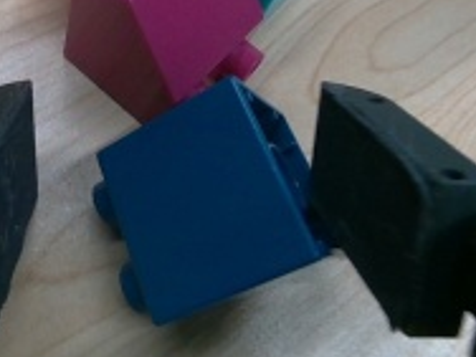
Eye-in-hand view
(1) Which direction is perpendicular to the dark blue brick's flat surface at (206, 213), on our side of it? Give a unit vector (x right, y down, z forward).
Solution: (-0.27, -0.04, -0.96)
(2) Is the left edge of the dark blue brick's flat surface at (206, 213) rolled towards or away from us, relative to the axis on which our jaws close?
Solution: Away from us.
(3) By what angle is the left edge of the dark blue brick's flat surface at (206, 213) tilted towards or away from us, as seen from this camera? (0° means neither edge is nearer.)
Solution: 19 degrees away from us.
